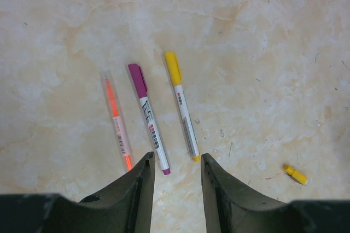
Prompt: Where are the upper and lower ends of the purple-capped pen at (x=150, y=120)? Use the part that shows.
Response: (x=133, y=63) and (x=167, y=174)

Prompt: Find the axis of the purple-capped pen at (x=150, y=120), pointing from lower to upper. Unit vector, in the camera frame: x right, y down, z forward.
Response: (-0.28, -0.96, -0.03)

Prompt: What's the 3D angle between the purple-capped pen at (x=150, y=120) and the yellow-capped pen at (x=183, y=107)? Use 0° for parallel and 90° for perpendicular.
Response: 2 deg

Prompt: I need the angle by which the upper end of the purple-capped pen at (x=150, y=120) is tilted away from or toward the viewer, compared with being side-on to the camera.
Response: 1 deg toward

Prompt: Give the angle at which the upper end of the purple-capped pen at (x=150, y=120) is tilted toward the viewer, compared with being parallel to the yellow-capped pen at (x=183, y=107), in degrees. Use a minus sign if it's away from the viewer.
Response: 0

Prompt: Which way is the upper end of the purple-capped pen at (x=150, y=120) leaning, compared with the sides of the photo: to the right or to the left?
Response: Left

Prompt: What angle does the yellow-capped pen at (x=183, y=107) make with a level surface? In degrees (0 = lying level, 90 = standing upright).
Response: 0 deg

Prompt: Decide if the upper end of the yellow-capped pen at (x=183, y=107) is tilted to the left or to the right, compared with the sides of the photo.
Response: Left

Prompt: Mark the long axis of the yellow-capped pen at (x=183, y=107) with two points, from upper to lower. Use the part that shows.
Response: (x=169, y=51) and (x=196, y=161)

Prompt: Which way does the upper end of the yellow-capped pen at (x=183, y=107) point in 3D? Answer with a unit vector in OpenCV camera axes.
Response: (-0.24, -0.97, -0.02)

